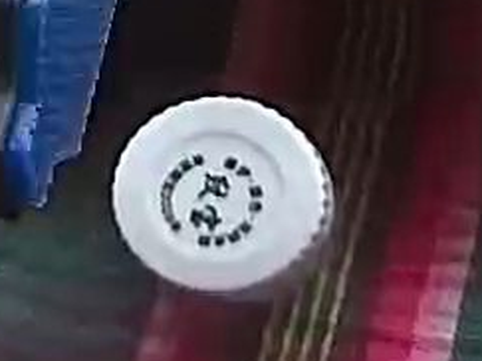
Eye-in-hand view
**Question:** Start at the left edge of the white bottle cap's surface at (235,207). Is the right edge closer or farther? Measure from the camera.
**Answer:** Closer

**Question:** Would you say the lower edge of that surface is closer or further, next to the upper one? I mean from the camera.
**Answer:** Closer

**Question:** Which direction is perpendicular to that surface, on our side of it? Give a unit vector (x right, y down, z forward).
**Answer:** [-0.17, -0.20, -0.96]

